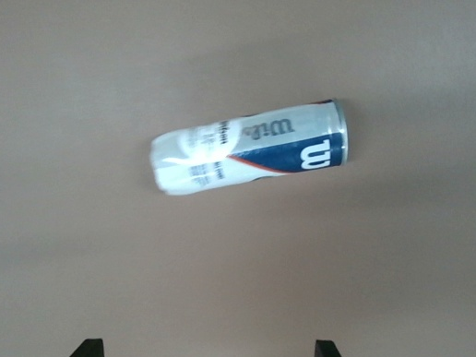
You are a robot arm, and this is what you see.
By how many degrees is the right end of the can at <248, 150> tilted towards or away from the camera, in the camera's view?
Towards by 3 degrees.
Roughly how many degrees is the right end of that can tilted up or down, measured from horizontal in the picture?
Up by 13 degrees.
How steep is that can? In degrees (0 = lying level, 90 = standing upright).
1 degree.
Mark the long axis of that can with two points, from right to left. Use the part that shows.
<346, 129> and <153, 172>
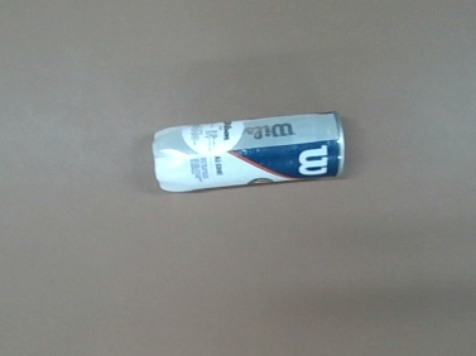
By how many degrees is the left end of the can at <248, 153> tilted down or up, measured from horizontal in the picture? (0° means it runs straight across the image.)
Down by 6 degrees.
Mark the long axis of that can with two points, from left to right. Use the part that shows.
<154, 163> and <344, 142>
